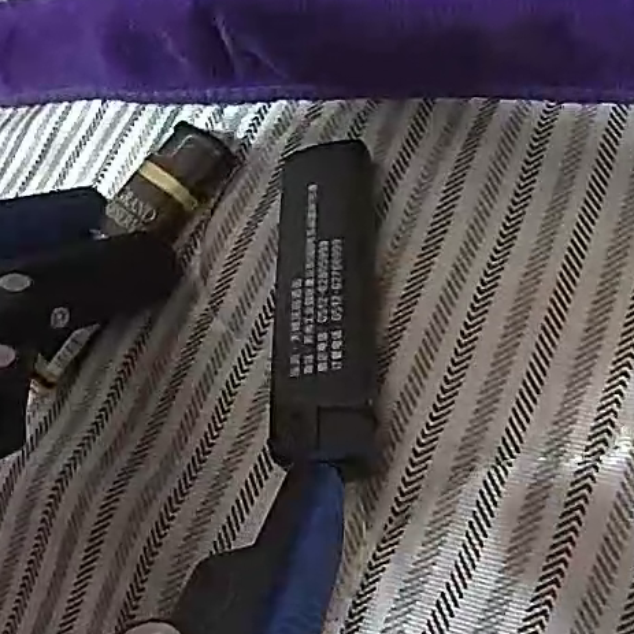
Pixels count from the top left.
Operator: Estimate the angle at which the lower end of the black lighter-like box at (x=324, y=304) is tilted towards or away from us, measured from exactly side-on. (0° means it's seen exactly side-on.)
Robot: Towards by 31 deg
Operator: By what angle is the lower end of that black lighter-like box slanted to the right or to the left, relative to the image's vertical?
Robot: 0 deg
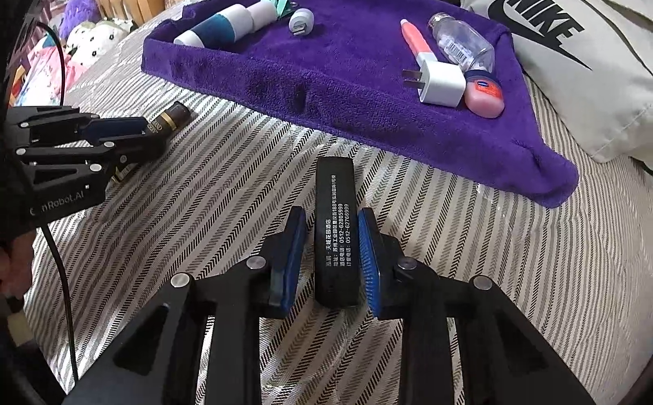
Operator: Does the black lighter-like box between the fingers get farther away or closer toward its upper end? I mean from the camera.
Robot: Farther away
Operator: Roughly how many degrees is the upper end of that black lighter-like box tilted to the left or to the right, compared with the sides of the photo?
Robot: 0 deg
